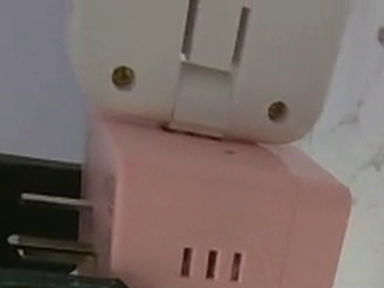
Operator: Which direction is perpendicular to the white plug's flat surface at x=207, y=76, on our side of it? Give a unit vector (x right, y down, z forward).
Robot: [0.14, 0.35, -0.93]
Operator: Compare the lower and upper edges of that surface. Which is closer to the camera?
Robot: The upper edge.
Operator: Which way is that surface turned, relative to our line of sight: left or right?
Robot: Right.
